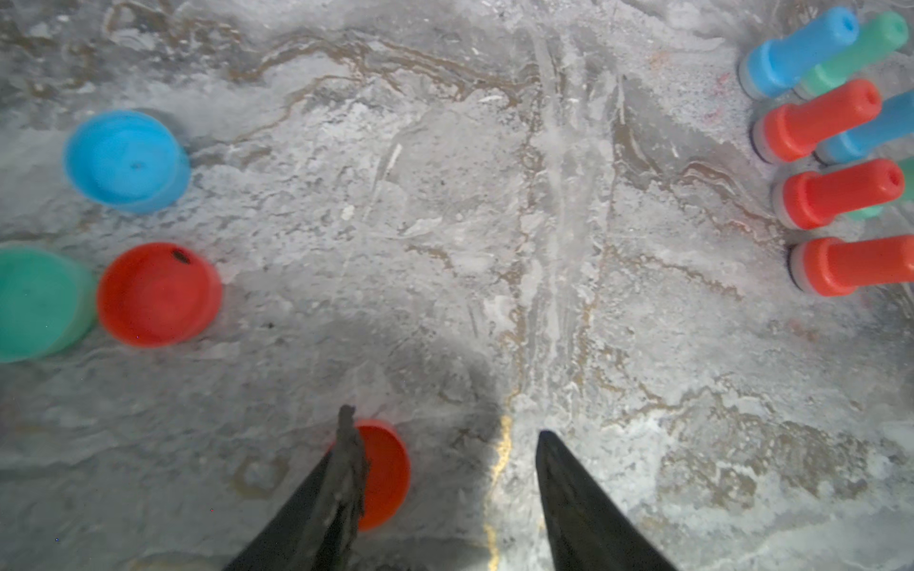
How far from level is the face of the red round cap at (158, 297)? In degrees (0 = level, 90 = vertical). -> 3 deg
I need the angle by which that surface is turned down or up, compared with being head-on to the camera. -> up by 4 deg
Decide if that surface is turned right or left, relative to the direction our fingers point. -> right
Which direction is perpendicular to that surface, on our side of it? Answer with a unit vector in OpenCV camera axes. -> [0.31, -0.09, -0.95]
